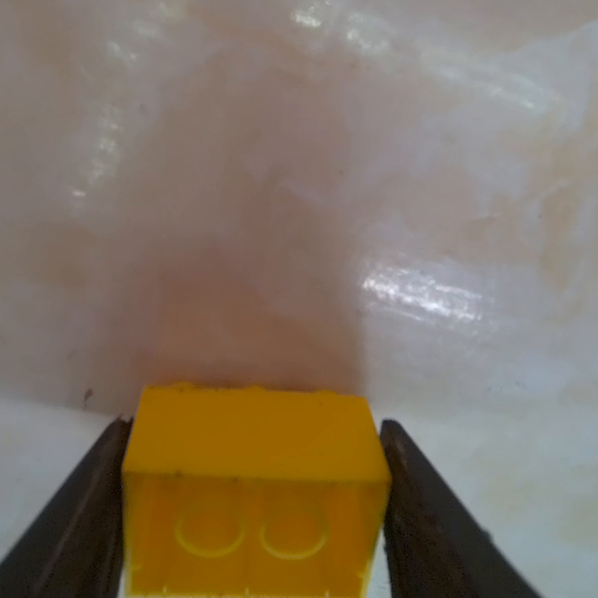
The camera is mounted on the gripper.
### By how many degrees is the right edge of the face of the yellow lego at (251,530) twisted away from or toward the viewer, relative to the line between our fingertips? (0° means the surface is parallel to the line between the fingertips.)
1 degree away from the viewer

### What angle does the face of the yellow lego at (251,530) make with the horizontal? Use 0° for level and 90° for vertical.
13 degrees

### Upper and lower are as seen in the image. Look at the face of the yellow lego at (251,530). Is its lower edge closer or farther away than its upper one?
farther away

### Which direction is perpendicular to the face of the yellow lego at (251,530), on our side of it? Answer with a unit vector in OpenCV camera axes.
[0.12, 0.35, -0.93]

